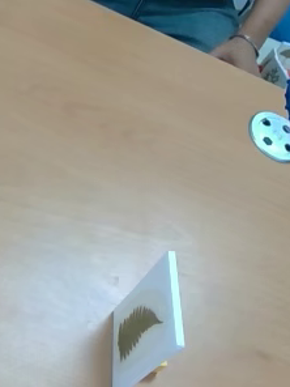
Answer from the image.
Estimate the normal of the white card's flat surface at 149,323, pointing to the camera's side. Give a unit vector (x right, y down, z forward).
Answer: [-0.91, -0.15, -0.40]
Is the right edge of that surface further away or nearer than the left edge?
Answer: nearer
